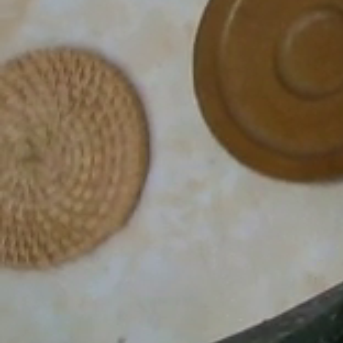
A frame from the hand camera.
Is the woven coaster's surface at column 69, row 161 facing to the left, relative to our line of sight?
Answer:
yep
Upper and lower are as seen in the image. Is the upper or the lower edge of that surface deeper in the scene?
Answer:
upper
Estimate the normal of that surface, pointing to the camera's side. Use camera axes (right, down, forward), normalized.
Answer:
(-0.64, -0.09, -0.76)
